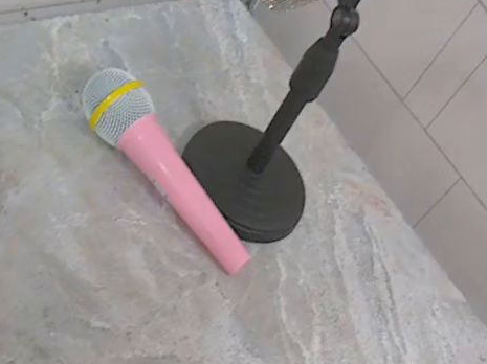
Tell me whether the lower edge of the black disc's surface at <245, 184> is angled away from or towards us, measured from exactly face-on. towards us
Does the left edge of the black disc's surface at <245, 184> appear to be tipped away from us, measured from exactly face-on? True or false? false
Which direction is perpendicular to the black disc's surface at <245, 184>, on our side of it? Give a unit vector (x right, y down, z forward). (0.42, -0.59, -0.69)
